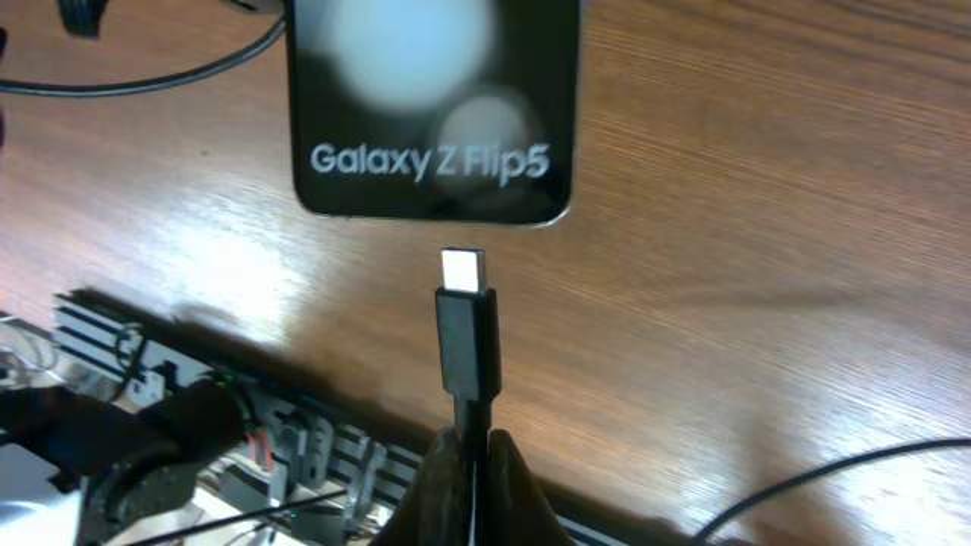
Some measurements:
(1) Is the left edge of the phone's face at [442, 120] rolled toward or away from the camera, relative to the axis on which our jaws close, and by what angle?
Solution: 9 deg away from the camera
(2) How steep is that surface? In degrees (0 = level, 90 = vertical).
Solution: 8 deg
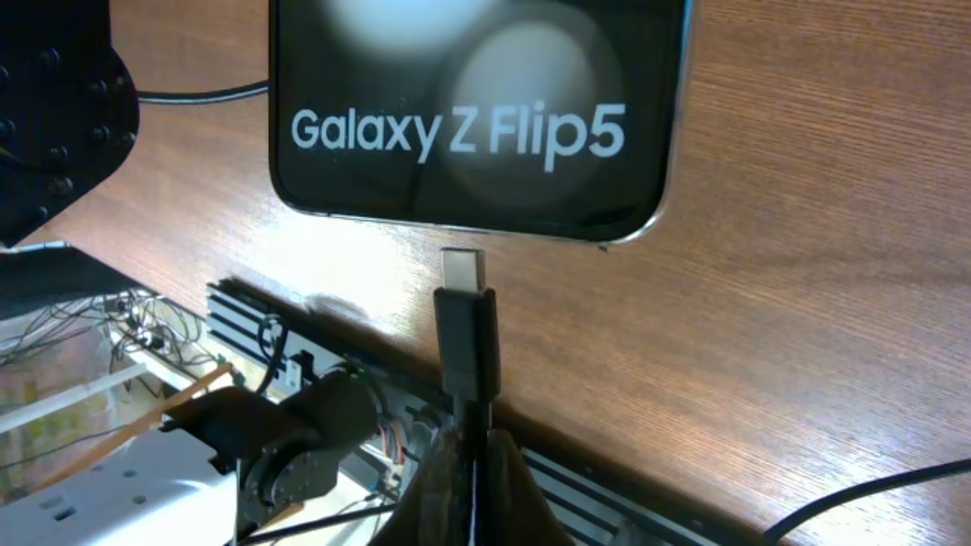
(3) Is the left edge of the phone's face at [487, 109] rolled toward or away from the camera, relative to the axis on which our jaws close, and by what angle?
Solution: 23 deg away from the camera
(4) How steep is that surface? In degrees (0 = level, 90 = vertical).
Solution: 7 deg
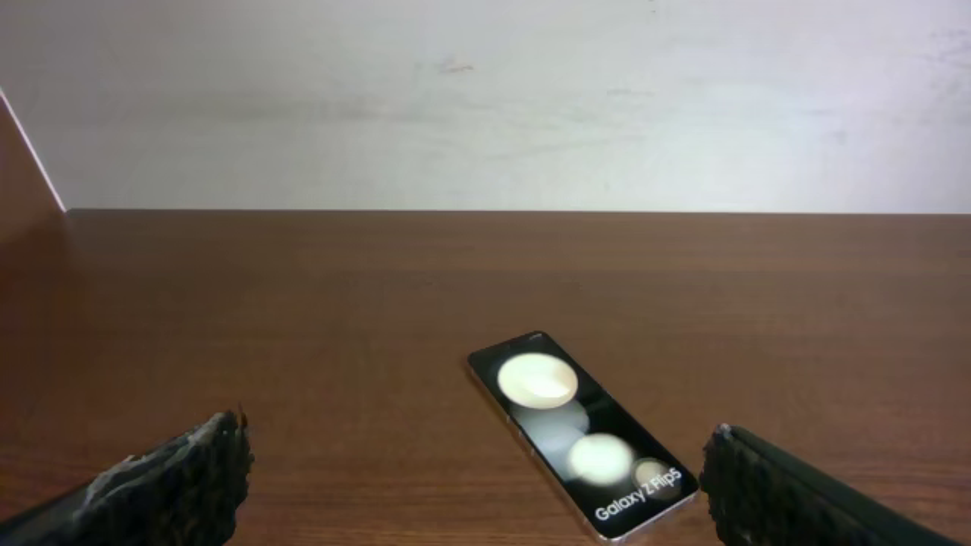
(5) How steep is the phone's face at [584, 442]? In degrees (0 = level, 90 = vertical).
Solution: 0 deg
